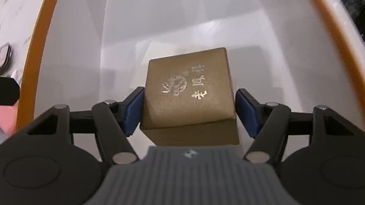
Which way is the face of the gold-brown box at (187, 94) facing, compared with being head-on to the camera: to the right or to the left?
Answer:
Left.
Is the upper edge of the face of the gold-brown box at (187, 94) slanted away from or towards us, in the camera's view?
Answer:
Away.
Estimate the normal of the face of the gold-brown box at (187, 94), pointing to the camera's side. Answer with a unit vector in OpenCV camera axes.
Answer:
[-0.23, -0.39, -0.89]
